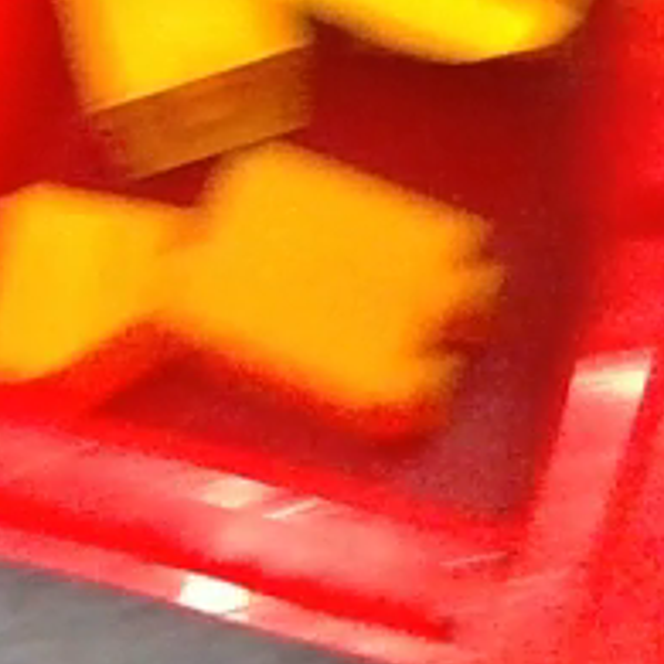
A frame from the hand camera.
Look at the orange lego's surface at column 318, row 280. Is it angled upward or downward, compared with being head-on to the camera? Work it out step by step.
Normal (right, down, forward): x=-0.04, y=-0.25, z=-0.97
Result: upward
